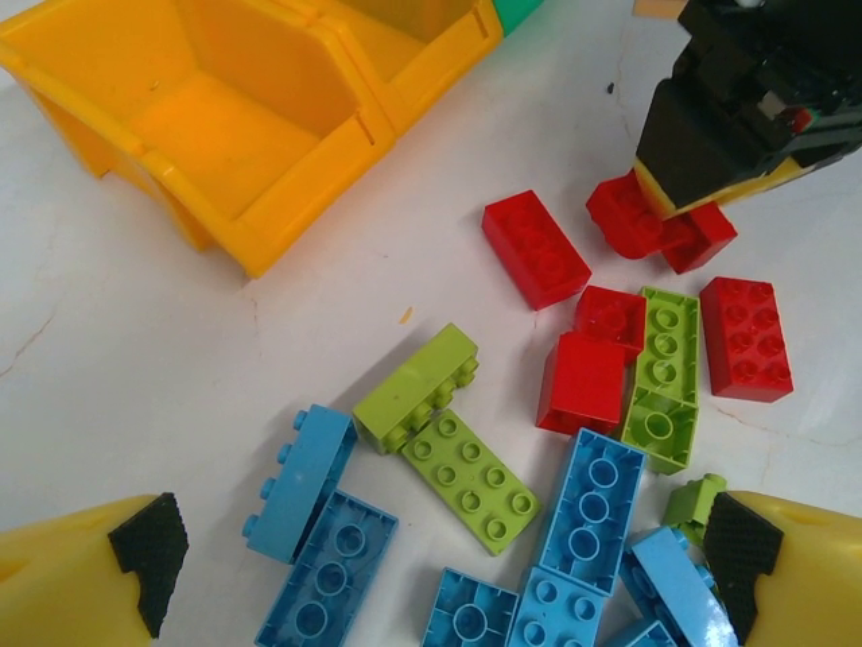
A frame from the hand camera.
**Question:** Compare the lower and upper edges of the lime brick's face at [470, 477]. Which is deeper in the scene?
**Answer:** The upper edge

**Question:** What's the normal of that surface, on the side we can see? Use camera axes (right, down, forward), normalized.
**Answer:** x=0.01, y=-0.44, z=-0.90

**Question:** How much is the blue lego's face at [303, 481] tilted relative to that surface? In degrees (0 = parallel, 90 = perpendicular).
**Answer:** 1°

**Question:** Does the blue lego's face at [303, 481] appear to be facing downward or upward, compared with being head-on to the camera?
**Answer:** Upward

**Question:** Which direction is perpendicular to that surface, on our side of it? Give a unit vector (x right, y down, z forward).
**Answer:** x=-0.01, y=-0.45, z=-0.89

